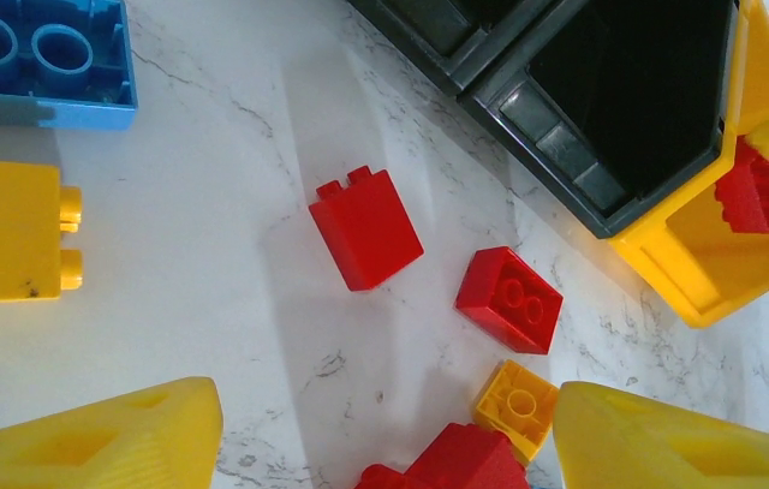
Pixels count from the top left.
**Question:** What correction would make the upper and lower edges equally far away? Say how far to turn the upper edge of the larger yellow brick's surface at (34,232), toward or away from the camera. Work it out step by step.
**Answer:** Normal (right, down, forward): [0.58, -0.12, -0.80]
Result: turn it toward the camera by 8 deg

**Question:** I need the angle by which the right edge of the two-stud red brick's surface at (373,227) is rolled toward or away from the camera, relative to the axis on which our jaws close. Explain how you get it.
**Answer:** Normal (right, down, forward): [0.56, -0.12, -0.82]
Line between the fingertips: [1.00, 0.01, -0.01]
Result: away by 35 deg

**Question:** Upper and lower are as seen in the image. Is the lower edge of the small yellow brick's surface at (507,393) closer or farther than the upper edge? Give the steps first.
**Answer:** Normal (right, down, forward): [-0.09, -0.62, -0.78]
Result: closer

